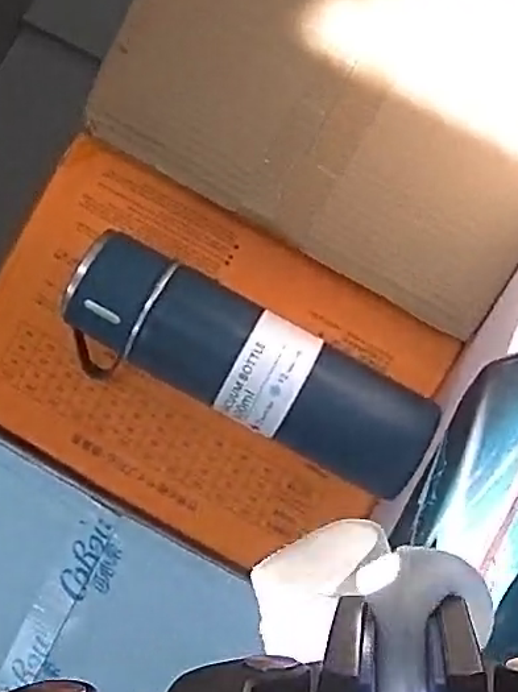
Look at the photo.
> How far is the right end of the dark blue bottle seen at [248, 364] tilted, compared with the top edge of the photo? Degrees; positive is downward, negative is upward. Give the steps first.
Ends: right [421, 460]; left [76, 267]
Result: 29
